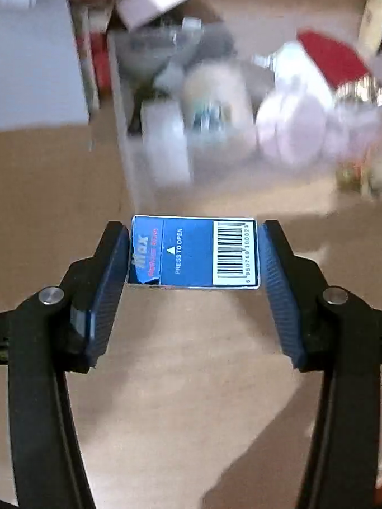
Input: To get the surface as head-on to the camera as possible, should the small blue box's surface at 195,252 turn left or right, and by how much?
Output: Turn it 1 deg right.
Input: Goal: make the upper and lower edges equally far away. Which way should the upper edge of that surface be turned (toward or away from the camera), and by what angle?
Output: Turn it 12 deg toward the camera.
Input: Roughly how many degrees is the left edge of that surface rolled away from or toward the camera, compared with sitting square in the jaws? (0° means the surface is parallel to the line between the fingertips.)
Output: 2 deg away.
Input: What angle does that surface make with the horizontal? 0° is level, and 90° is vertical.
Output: 17 deg.
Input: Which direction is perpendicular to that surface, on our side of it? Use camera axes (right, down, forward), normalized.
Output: (-0.03, -0.20, -0.98)
